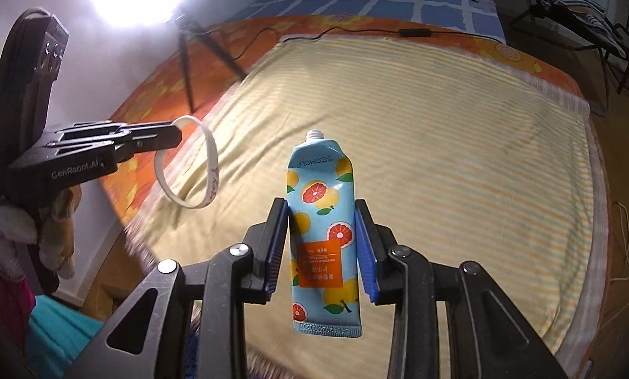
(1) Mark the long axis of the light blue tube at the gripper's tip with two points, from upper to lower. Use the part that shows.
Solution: (318, 129) and (326, 339)
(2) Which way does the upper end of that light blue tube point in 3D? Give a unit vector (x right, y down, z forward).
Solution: (-0.03, -0.96, 0.28)
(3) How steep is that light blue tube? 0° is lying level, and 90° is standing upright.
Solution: 10 degrees
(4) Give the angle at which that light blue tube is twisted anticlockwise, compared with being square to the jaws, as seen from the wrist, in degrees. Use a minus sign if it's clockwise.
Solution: 2
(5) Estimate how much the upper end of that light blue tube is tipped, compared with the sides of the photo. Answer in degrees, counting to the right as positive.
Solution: -2
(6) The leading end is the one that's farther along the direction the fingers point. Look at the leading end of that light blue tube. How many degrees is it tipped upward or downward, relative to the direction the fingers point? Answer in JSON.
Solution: {"direction": "up", "degrees": 47}
